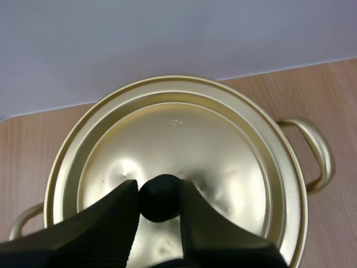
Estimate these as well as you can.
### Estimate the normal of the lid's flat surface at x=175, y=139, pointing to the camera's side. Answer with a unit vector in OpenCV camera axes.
(-0.14, -0.20, -0.97)

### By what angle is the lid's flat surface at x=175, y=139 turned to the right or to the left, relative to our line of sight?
to the left by 9°

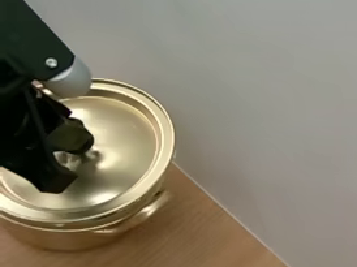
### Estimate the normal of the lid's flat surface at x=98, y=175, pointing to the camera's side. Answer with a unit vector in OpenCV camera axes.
(-0.06, -0.52, -0.85)

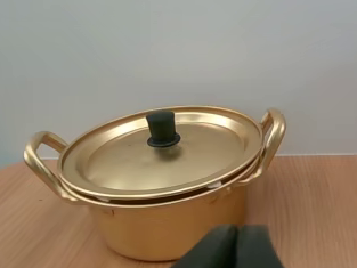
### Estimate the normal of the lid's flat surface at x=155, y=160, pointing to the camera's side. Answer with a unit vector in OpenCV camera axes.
(-0.14, -0.91, -0.39)

